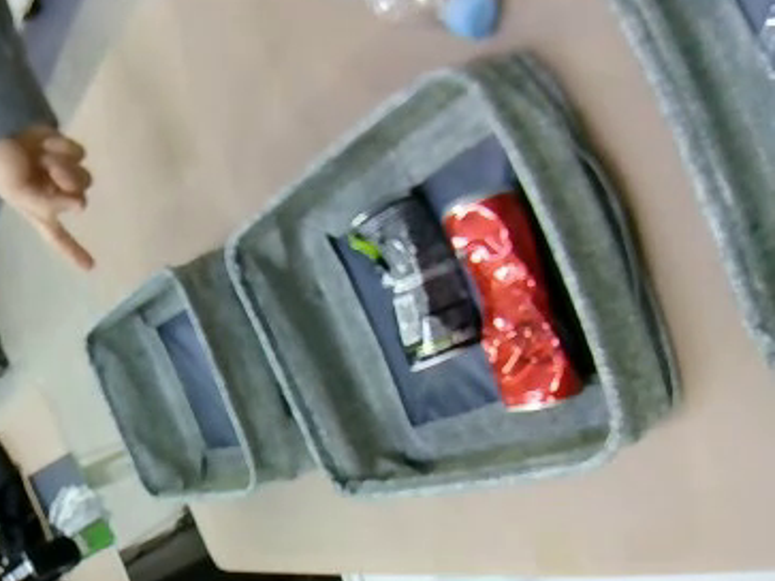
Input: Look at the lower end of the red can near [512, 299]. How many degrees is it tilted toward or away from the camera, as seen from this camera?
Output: 5° away.
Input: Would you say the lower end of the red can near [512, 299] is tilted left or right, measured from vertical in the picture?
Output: Right.
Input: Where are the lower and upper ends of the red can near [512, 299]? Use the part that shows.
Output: [542, 406] and [478, 194]
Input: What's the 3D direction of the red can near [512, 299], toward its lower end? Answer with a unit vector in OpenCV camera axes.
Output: (0.31, 0.95, 0.03)
